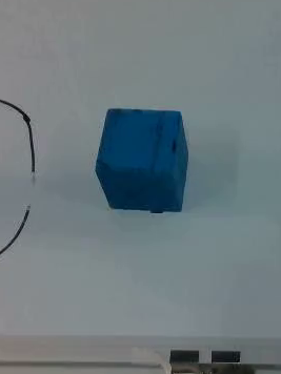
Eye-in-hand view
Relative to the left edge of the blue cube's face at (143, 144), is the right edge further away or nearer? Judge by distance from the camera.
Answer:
Nearer
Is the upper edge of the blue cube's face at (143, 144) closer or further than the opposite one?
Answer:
Further
